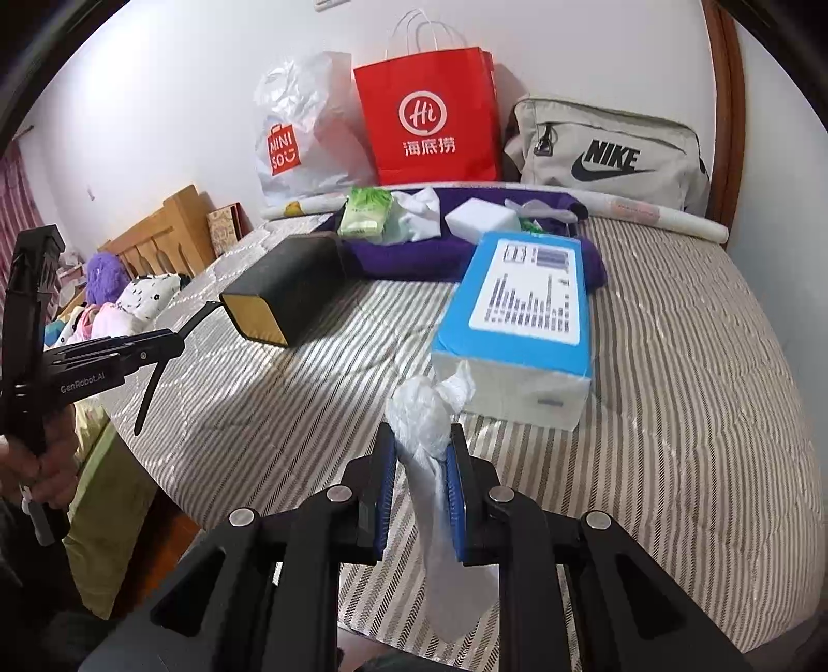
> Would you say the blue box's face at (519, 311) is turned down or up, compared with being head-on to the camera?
up
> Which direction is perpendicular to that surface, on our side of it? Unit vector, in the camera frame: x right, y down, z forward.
x=-0.17, y=-0.72, z=-0.67
